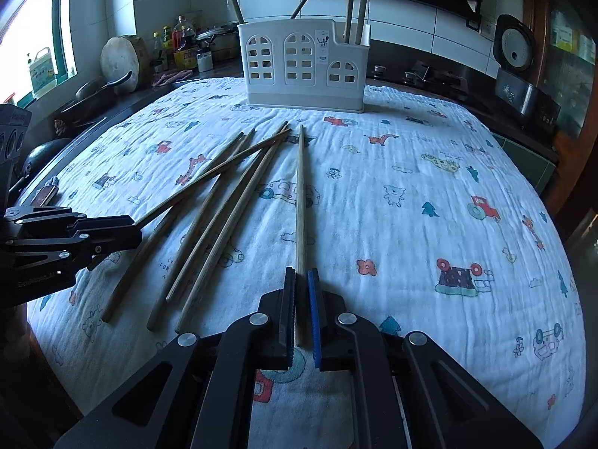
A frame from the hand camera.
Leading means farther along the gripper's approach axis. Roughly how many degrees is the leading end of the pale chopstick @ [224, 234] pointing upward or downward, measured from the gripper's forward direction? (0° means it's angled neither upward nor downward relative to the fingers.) 32° up.
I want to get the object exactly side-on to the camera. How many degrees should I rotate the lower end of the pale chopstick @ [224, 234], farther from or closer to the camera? Turn it 39° farther from the camera.
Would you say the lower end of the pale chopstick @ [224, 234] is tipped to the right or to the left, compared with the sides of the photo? Left.
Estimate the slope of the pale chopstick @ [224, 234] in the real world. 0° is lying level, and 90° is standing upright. 1°.
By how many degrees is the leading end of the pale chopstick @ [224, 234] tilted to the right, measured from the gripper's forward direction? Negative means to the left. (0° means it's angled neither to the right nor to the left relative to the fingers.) 15
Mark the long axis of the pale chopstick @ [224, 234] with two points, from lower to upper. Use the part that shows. [177, 332] and [280, 139]
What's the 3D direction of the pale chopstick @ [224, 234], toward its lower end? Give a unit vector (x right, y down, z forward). (-0.22, 0.73, -0.64)
